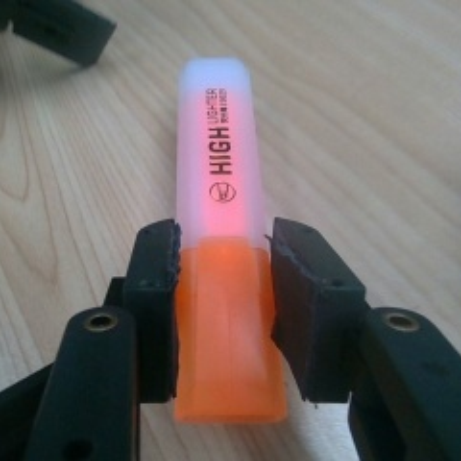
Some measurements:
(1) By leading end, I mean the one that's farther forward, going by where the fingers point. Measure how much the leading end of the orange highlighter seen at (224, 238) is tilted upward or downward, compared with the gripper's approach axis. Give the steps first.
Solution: Ends: upper (214, 58); lower (233, 422)
Axis, lower to upper (right, down, forward): x=-0.05, y=-0.86, z=0.51
Fingers: x=-0.10, y=-0.31, z=0.95
Result: 41 degrees up.
